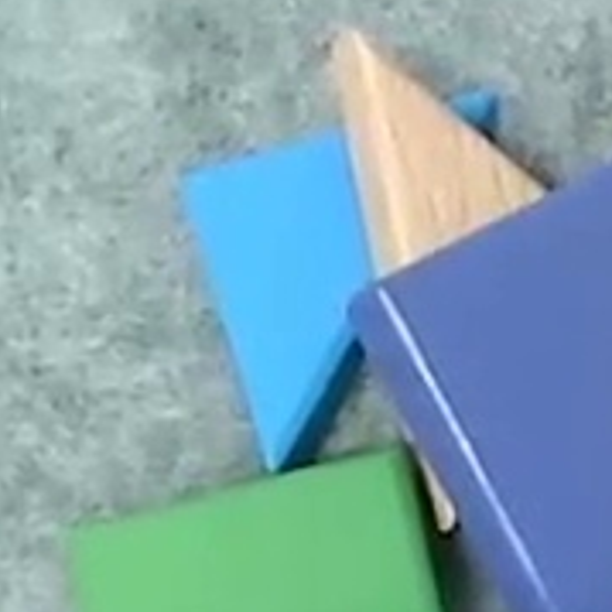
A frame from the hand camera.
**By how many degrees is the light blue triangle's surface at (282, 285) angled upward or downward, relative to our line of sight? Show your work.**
Normal (right, down, forward): [-0.22, -0.38, -0.90]
Result: up by 23°

